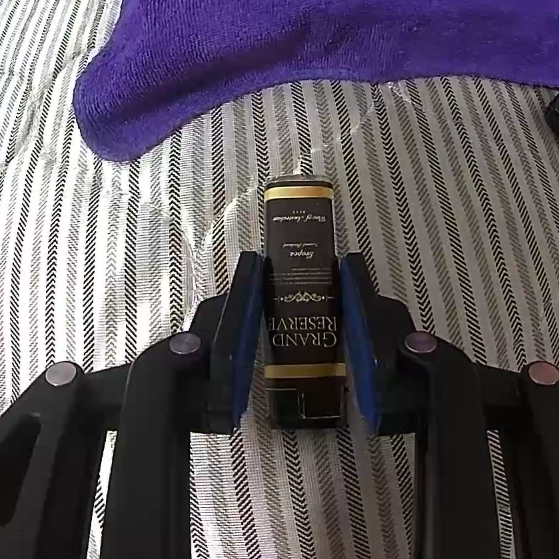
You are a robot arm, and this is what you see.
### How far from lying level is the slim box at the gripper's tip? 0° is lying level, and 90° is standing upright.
2°.

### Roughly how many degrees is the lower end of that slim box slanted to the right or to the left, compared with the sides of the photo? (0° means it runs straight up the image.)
Right by 2°.

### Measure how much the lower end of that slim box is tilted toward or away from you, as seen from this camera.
Toward by 7°.

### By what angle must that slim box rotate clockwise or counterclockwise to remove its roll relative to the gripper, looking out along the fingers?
Turn it CW by 3°.

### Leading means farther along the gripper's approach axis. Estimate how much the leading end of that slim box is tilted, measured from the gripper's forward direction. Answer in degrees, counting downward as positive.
-49

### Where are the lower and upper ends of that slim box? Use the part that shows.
[307, 427] and [296, 176]

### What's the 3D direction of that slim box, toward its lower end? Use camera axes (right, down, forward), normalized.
[0.03, 0.99, -0.17]

